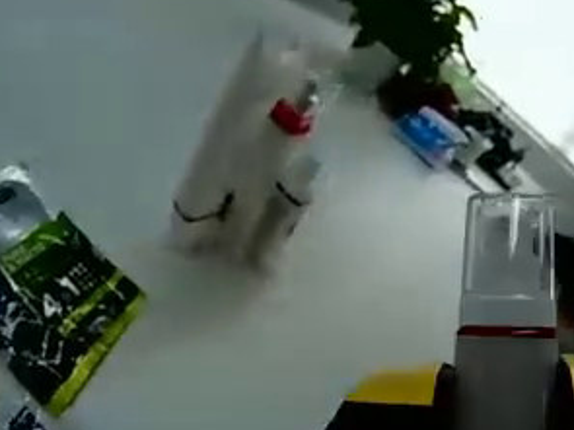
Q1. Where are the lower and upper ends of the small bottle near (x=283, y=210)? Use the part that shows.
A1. (x=255, y=266) and (x=313, y=155)

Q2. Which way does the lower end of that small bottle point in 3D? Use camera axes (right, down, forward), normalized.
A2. x=-0.43, y=0.76, z=0.50

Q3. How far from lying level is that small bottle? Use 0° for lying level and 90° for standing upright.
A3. 85 degrees

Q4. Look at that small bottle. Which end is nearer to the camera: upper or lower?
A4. upper

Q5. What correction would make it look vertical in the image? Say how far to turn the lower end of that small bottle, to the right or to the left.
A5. turn it 28 degrees right

